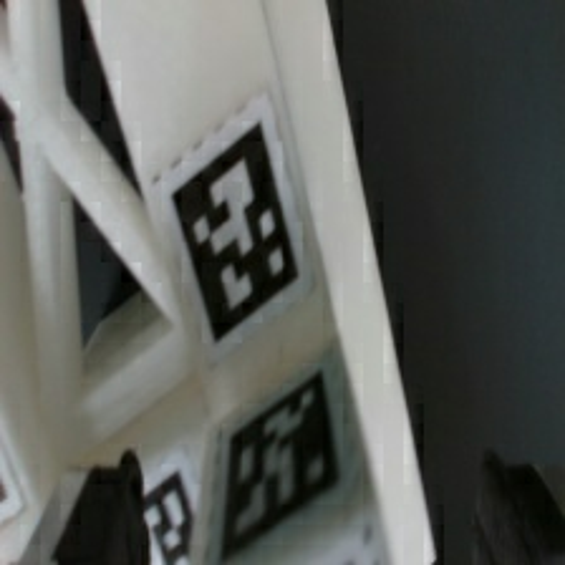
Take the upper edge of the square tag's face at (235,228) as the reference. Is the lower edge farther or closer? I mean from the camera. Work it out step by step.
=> Normal (right, down, forward): (0.06, 0.31, -0.95)
Result: Farther.
